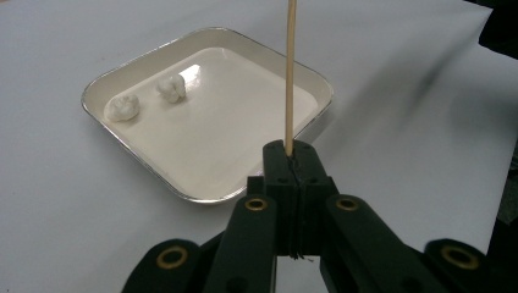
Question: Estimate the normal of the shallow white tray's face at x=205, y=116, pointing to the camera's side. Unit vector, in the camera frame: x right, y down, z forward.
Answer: [0.06, -0.61, -0.79]

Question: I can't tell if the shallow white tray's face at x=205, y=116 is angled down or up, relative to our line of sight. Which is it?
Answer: Up.

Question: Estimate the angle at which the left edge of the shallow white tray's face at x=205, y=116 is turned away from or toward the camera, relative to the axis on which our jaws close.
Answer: Toward by 4 degrees.

